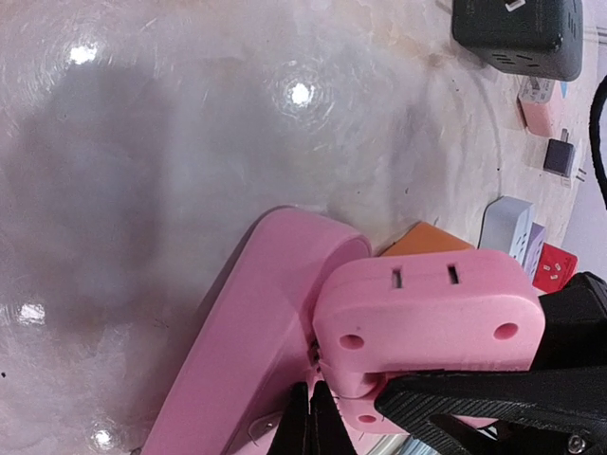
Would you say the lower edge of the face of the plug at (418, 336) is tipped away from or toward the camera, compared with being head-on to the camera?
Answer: Away
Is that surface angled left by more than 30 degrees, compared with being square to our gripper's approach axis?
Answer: No
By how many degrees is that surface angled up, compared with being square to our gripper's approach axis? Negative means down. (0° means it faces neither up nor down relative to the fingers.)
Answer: -7
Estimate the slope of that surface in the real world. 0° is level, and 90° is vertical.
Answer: 50 degrees
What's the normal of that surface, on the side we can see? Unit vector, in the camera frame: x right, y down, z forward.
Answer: (-0.25, 0.53, -0.81)
